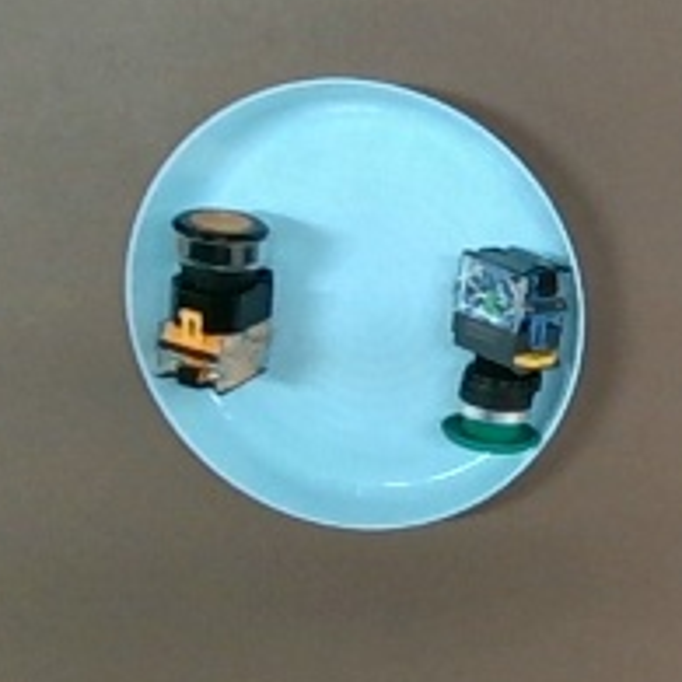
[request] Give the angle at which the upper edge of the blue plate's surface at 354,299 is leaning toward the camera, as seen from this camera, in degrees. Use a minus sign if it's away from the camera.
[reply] 10
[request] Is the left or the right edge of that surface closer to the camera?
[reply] Right.
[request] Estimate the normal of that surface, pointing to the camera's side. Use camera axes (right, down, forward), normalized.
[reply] (-0.35, 0.20, -0.91)
